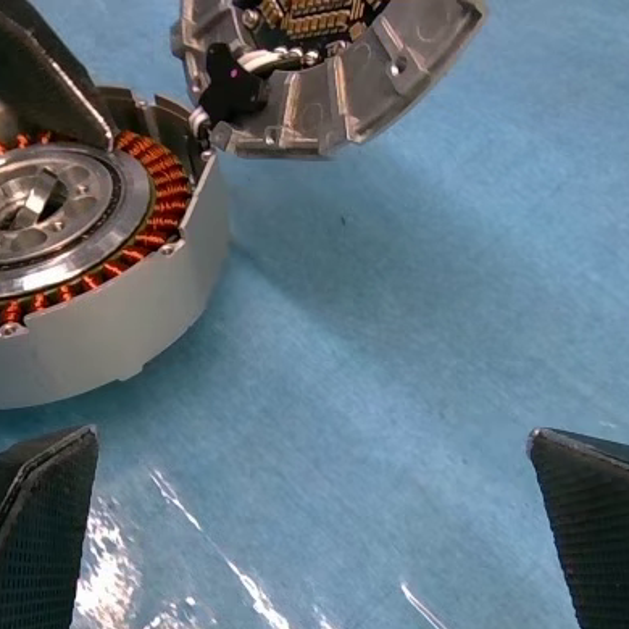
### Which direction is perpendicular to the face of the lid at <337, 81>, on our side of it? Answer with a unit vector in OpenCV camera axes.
x=-0.55, y=-0.01, z=-0.84

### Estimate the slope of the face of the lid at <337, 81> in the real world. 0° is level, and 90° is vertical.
51 degrees.

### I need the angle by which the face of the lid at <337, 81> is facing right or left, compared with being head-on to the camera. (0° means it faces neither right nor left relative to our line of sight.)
33 degrees left.

